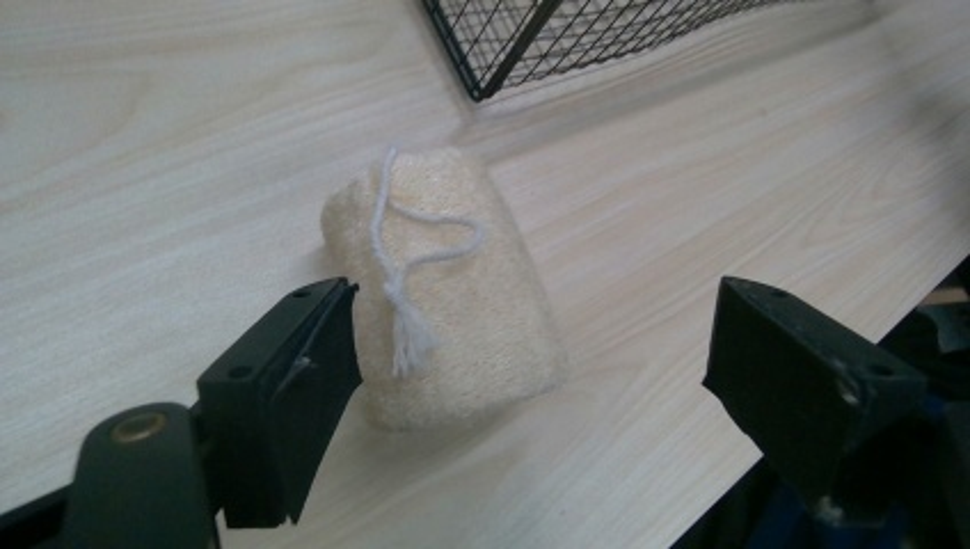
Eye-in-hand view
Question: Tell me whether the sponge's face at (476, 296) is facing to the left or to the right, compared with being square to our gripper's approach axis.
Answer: Right

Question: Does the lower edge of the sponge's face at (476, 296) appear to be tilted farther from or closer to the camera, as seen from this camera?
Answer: Closer

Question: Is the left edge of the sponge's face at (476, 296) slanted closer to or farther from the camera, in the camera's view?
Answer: Closer

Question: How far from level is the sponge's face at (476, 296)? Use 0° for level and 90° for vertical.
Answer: 4 degrees

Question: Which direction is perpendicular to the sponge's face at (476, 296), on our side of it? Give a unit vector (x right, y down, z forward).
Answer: (0.40, -0.27, -0.88)

